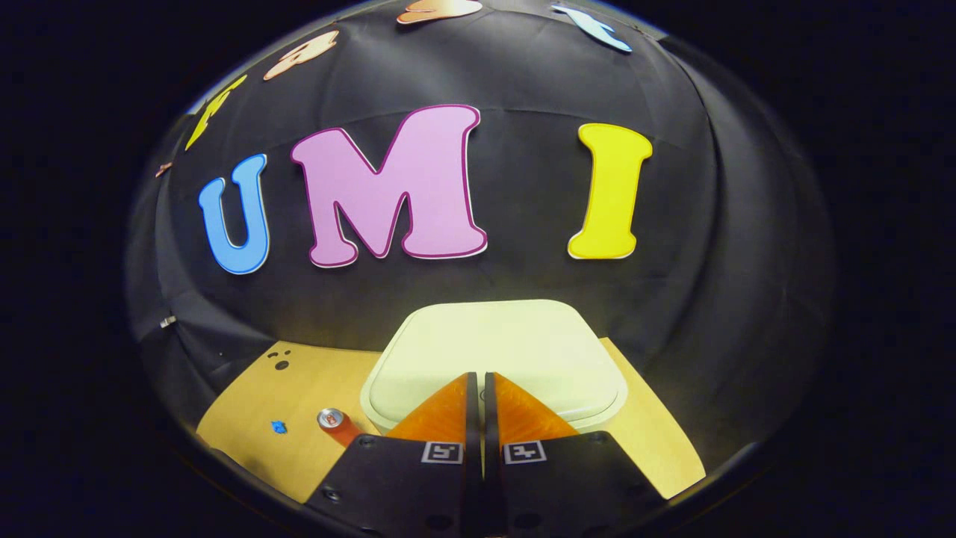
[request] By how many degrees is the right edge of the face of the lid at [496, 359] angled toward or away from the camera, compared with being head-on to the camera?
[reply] 2 degrees toward the camera
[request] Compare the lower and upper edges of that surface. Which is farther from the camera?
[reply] The upper edge
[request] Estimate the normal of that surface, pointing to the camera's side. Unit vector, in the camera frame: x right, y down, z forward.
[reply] x=-0.06, y=-0.95, z=-0.30
